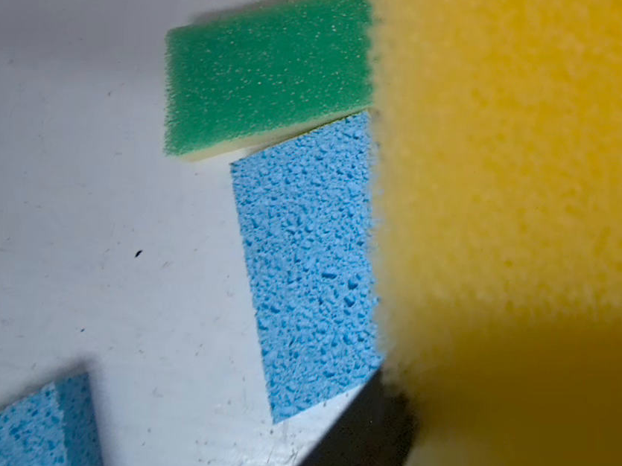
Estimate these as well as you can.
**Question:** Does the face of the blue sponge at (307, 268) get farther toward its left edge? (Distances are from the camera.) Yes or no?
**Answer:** Yes

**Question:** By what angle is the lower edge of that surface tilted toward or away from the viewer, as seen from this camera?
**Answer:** Away from the viewer by 3 deg

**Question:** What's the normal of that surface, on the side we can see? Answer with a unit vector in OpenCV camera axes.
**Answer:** (-0.49, -0.01, -0.87)

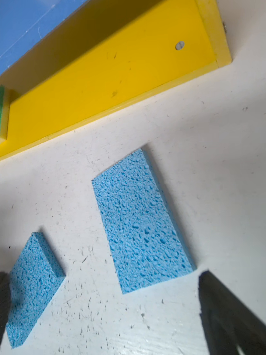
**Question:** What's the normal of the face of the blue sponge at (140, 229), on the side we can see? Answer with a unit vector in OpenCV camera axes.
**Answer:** (-0.50, -0.17, -0.85)

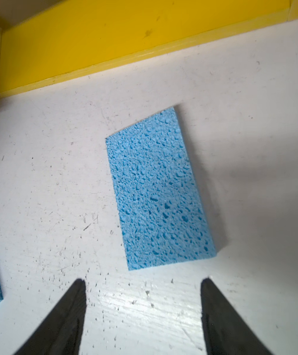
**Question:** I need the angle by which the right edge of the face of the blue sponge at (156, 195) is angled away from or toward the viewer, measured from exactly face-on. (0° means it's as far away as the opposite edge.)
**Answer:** Toward the viewer by 22 deg

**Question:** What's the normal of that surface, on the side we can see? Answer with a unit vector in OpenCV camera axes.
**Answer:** (-0.41, -0.14, -0.90)

